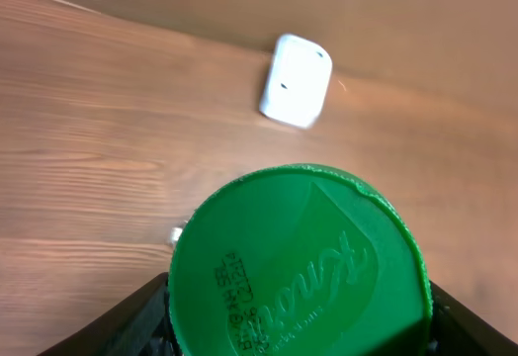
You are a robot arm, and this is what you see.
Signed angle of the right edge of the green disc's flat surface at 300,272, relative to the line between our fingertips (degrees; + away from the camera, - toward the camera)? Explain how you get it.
Normal (right, down, forward): x=-0.21, y=-0.08, z=-0.97
Line between the fingertips: x=0.99, y=0.01, z=-0.10
Result: -6

